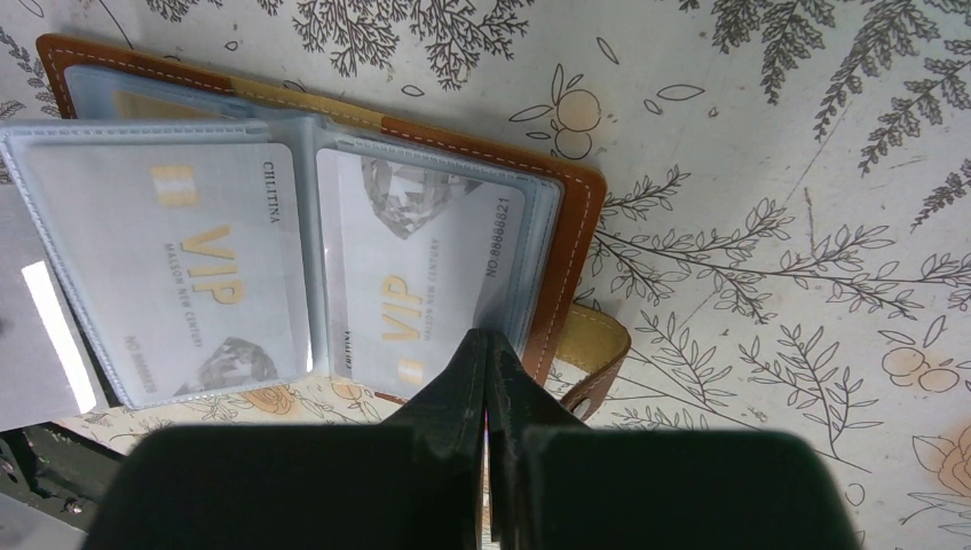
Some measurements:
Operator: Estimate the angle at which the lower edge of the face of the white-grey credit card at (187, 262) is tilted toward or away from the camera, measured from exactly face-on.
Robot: 35 degrees away
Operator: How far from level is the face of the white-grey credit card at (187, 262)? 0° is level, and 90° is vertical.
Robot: 40 degrees
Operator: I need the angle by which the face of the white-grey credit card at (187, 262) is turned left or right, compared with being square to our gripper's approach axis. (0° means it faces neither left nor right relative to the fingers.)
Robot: 25 degrees right
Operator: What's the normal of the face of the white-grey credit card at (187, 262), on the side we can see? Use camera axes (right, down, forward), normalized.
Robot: (0.40, 0.59, -0.70)
